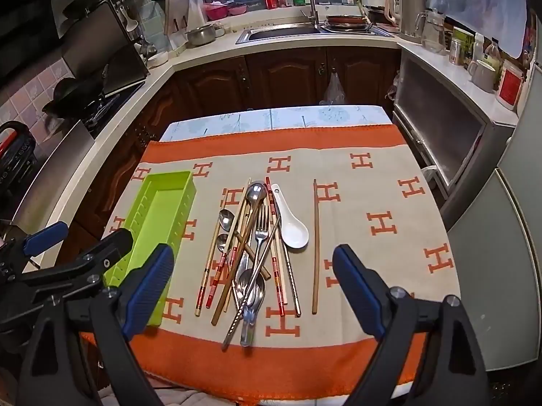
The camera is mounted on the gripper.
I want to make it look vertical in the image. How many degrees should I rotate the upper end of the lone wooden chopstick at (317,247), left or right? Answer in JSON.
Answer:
{"turn": "none", "degrees": 0}
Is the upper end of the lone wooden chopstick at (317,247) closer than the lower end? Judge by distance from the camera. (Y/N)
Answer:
N
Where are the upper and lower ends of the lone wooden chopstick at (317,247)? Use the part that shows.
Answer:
(315,179) and (314,314)
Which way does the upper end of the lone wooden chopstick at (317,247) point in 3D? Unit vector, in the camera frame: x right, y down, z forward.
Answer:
x=0.10, y=-0.81, z=0.58
